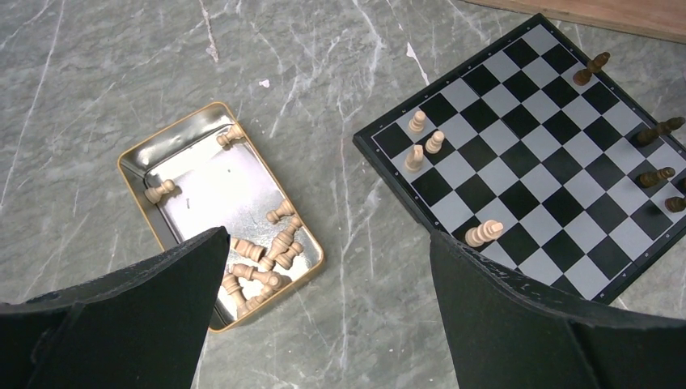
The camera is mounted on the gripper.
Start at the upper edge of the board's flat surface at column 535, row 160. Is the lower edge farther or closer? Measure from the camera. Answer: Closer.
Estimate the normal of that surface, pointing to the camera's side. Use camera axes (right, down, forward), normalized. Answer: (0.02, -0.28, -0.96)
